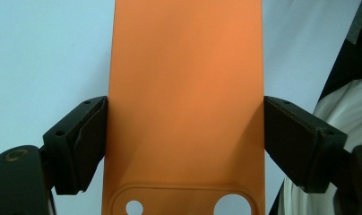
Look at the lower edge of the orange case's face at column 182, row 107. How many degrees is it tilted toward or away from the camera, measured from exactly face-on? 6 degrees toward
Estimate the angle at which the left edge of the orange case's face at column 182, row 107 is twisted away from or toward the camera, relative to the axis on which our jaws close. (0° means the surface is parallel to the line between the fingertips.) 1 degree toward
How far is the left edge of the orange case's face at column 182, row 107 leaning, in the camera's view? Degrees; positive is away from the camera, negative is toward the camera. -4
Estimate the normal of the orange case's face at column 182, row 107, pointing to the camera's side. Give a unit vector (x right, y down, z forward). [0.07, -0.10, -0.99]
